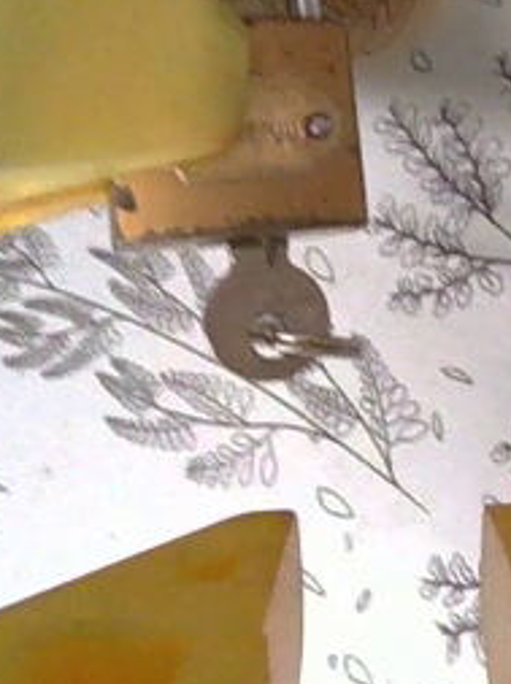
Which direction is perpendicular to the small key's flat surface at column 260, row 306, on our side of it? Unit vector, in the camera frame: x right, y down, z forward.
x=0.03, y=0.12, z=-0.99

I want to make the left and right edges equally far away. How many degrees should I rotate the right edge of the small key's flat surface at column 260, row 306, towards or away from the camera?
Turn it towards the camera by 2°.

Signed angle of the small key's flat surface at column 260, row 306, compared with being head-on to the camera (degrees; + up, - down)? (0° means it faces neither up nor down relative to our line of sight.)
-5

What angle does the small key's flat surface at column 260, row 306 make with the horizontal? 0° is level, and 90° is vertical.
34°.

